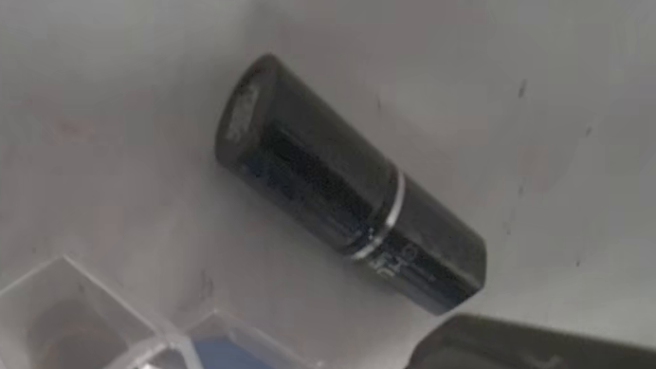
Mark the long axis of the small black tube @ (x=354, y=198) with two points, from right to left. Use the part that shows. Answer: (x=475, y=295) and (x=229, y=98)
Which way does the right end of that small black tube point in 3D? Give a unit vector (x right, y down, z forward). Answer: x=0.74, y=0.51, z=0.43
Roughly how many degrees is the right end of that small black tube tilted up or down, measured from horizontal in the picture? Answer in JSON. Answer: {"direction": "down", "degrees": 39}
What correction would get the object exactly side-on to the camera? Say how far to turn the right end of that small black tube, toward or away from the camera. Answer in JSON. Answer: {"turn": "toward", "degrees": 29}
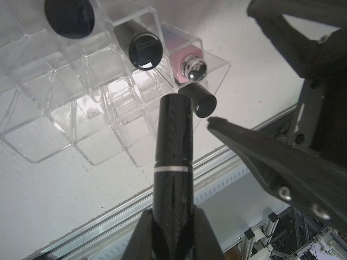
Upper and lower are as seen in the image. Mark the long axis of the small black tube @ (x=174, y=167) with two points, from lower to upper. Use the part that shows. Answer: (x=171, y=259) and (x=176, y=93)
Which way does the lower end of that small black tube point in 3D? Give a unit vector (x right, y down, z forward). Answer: x=-0.04, y=0.95, z=-0.32
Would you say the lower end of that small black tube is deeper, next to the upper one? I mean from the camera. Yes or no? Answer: No.
